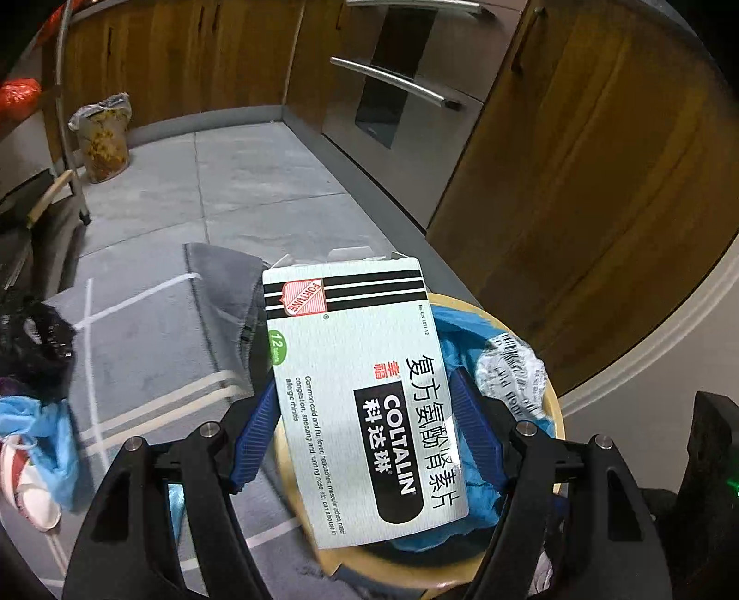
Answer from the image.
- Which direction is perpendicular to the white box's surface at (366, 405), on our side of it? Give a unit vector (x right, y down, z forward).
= (0.20, -0.29, -0.94)
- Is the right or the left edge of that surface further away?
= the right edge
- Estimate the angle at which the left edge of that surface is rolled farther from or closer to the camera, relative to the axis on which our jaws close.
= 10 deg closer to the camera
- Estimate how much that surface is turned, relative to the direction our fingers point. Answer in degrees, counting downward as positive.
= -32
